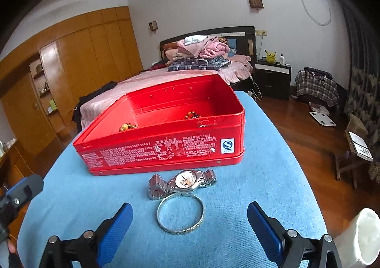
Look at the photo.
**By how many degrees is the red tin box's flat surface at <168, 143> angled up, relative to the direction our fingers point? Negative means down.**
-29

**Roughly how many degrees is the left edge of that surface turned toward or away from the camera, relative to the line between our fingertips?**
3° away from the camera.

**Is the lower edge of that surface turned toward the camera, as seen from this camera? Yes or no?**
No.

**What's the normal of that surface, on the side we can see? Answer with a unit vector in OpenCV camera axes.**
(-0.05, 0.54, -0.84)

